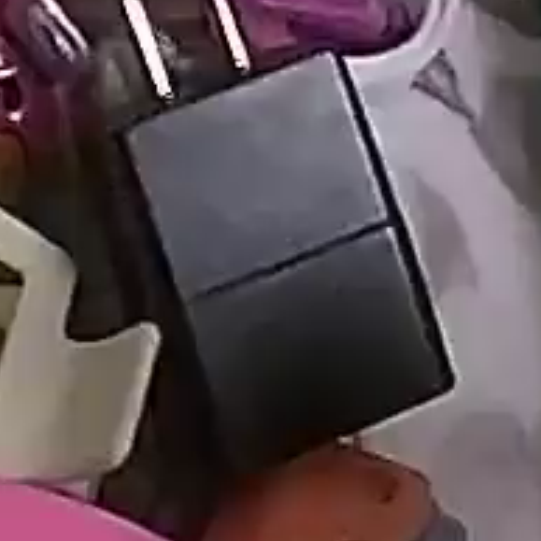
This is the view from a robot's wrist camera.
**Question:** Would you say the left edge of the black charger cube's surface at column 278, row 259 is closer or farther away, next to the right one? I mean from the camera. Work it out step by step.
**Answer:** Normal (right, down, forward): x=0.28, y=0.04, z=-0.96
Result: Closer.

